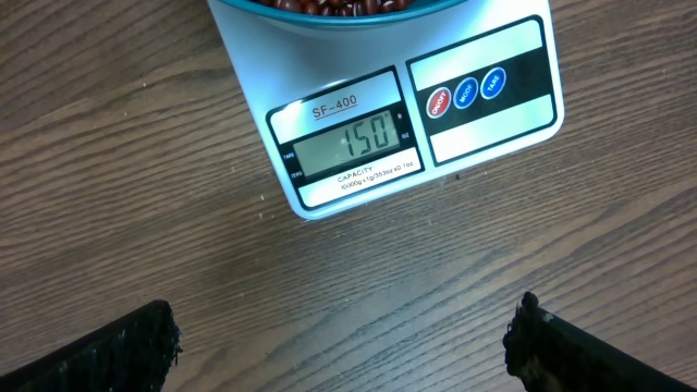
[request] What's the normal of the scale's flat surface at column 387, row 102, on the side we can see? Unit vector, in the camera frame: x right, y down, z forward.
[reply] x=0.05, y=0.29, z=-0.96
